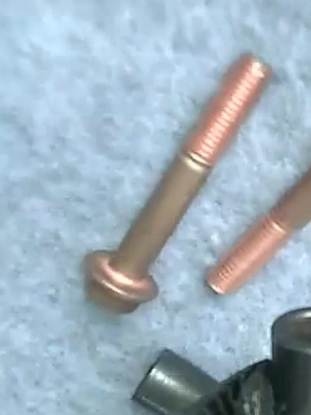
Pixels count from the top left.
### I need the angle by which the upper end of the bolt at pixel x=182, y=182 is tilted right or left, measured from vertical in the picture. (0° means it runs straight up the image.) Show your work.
Ends: upper x=260, y=60; lower x=102, y=304
Result: 33 deg right

